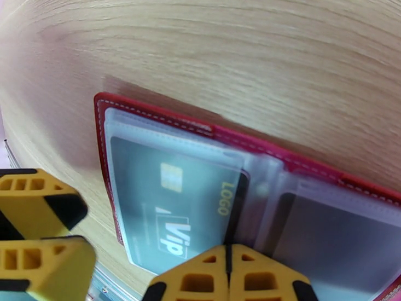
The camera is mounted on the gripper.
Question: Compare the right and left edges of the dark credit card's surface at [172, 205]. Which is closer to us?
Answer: Right

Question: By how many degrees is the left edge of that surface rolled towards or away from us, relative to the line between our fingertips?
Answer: Away by 19 degrees

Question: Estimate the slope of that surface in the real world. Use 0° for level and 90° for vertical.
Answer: 5 degrees

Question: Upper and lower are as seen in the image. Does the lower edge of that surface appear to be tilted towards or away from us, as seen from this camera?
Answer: Away

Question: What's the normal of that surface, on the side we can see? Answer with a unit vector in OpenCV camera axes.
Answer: x=-0.42, y=0.39, z=-0.82

